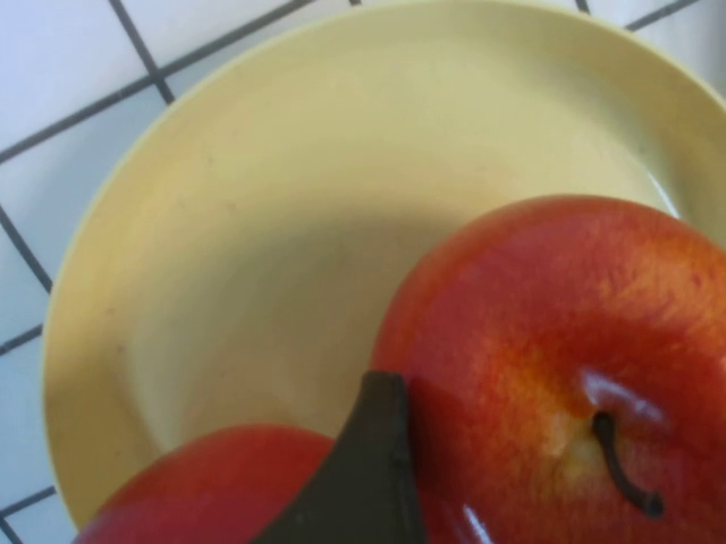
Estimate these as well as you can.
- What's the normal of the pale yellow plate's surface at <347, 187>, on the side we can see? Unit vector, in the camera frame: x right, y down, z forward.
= [0.08, 0.29, -0.95]
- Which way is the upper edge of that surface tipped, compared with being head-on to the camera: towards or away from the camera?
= towards
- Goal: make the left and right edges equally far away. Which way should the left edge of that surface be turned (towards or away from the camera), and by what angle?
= turn it 3 deg away from the camera
